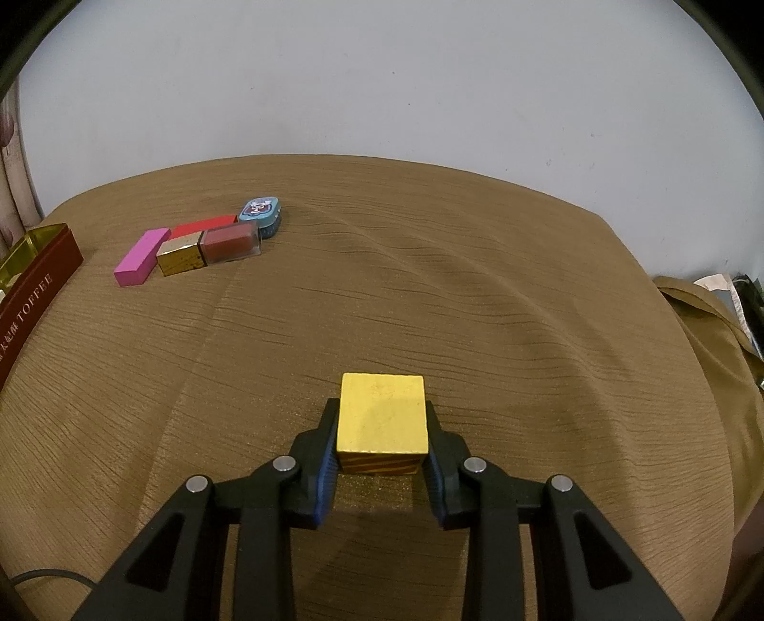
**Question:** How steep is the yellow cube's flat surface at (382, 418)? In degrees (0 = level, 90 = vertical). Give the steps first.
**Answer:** Normal (right, down, forward): (0.02, -0.67, -0.74)
Up: (0.08, -0.70, -0.71)
Result: 4 deg

